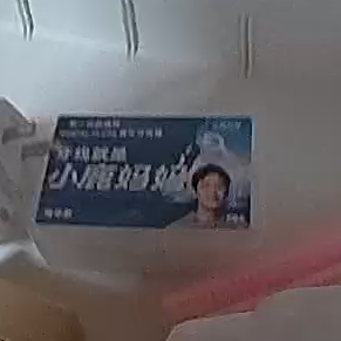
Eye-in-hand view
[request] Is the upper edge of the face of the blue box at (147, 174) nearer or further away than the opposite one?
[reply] further away
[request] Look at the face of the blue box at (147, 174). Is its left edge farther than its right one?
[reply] yes
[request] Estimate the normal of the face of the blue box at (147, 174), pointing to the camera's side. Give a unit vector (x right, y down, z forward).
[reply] [-0.10, -0.56, -0.82]
